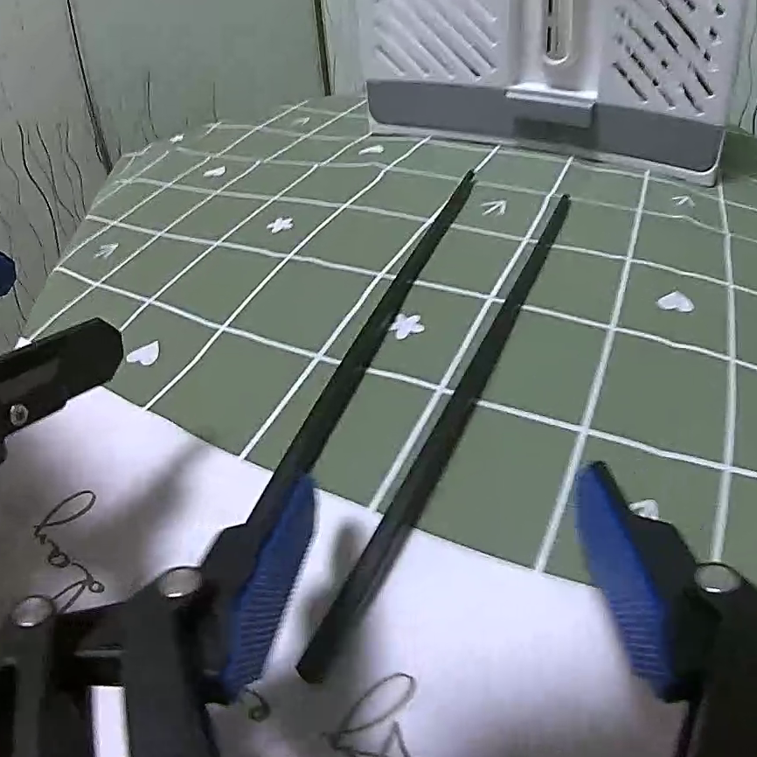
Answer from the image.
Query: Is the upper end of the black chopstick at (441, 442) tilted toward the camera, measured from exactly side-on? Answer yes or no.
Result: no
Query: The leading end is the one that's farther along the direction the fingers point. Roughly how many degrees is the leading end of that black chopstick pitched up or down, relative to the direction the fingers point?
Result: 29° up
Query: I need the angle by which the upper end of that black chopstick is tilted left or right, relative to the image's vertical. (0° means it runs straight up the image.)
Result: 28° right
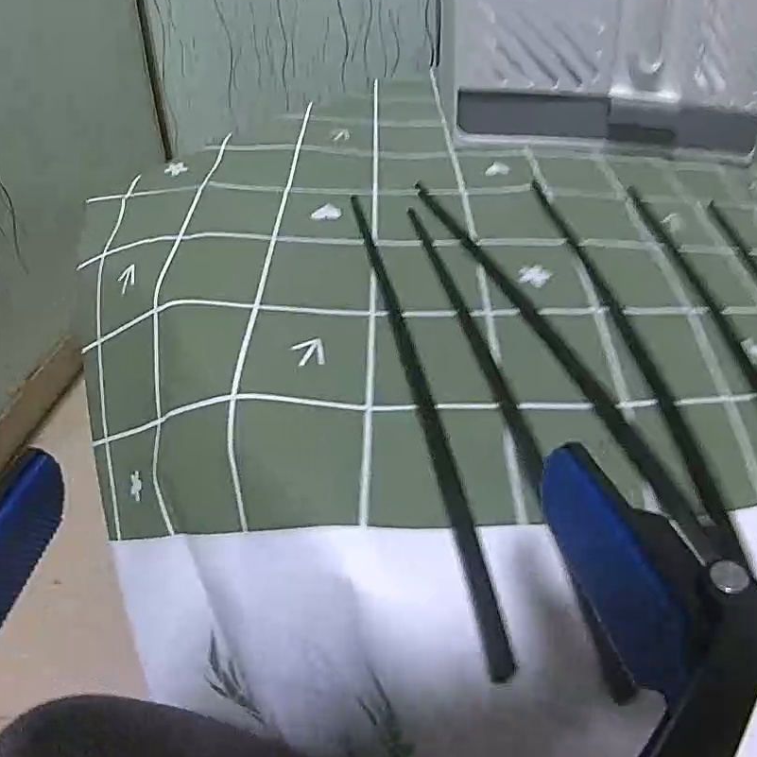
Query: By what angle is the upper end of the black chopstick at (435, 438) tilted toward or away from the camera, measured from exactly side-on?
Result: 42° away from the camera
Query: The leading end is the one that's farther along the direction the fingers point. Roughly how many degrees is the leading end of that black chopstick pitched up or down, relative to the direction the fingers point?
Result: 23° up
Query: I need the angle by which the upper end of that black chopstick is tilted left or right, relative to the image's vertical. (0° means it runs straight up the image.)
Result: 18° left
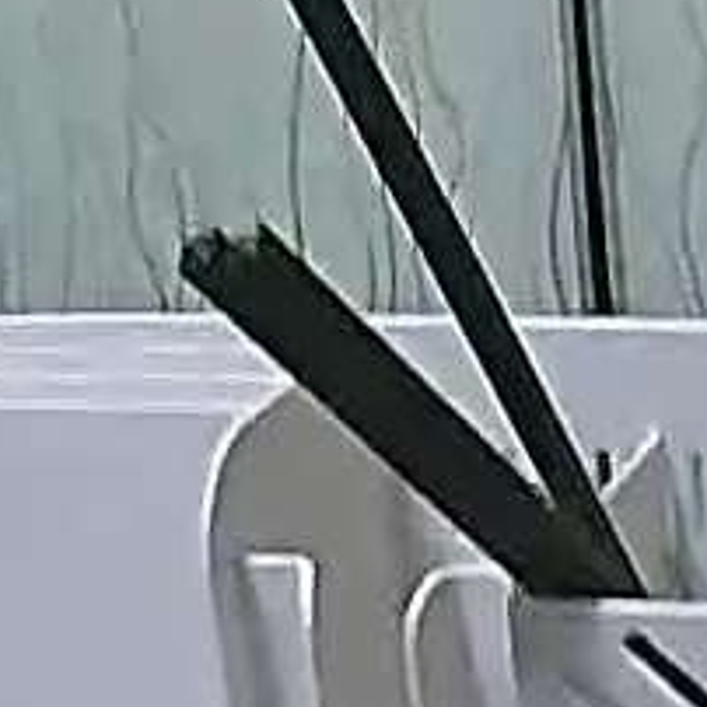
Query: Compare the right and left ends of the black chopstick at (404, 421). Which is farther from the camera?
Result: the right end
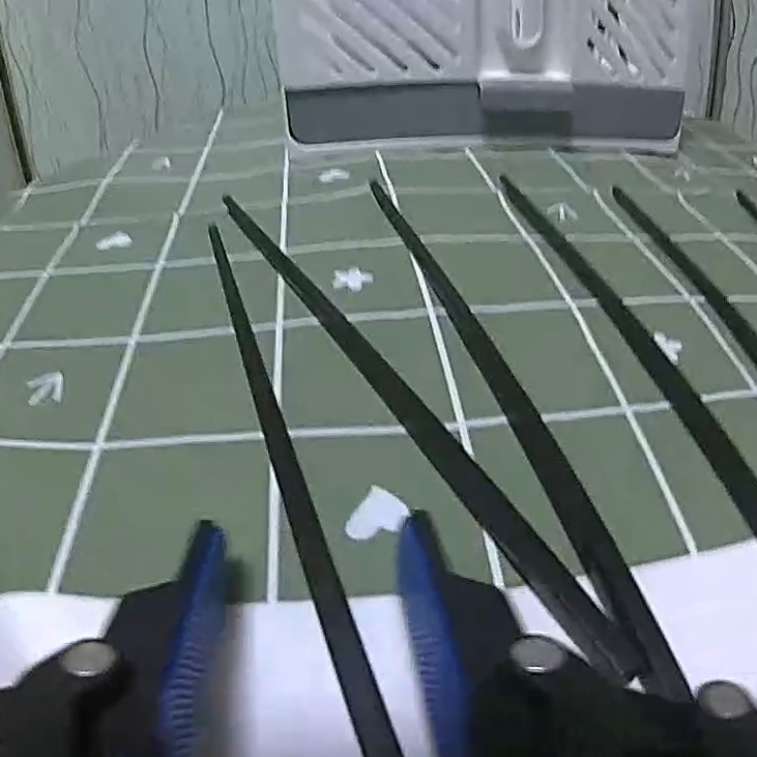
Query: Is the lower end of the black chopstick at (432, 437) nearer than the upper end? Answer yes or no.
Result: yes
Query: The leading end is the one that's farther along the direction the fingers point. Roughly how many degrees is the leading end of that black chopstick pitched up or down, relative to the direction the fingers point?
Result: 23° up
